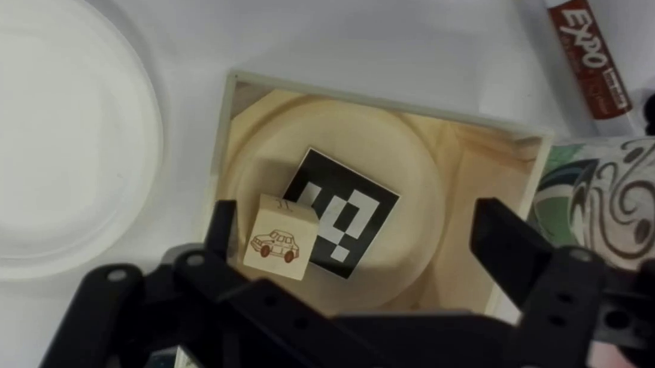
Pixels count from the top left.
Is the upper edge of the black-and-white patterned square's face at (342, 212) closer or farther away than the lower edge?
closer
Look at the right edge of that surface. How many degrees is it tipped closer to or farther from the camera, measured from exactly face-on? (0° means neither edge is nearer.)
farther by 11°
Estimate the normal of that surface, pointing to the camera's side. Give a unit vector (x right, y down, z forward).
x=0.14, y=0.29, z=-0.95
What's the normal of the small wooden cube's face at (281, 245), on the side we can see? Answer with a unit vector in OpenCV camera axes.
x=0.08, y=0.25, z=-0.96
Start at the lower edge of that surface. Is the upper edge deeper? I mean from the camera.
no
